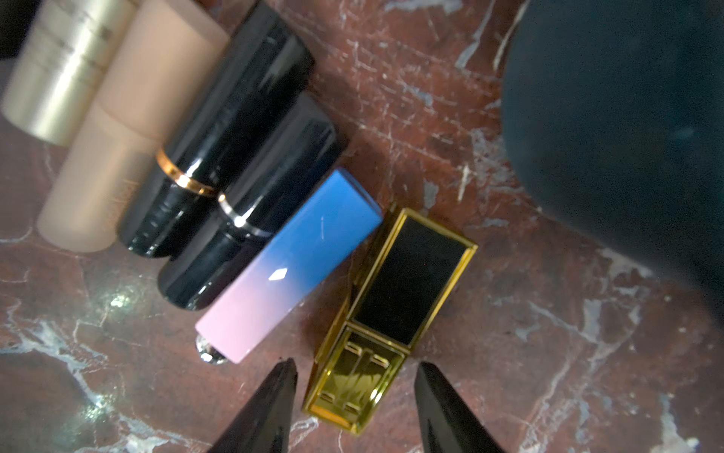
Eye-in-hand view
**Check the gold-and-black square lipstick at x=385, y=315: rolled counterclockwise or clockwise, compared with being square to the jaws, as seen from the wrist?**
CW

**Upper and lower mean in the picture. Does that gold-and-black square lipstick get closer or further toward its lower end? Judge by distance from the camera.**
Further

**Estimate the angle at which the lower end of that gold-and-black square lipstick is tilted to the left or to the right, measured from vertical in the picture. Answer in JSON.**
{"direction": "left", "degrees": 28}

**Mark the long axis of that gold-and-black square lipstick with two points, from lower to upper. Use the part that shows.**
x=323, y=428 and x=436, y=220

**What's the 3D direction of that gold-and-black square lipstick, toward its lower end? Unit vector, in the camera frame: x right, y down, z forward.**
(-0.43, 0.87, 0.25)

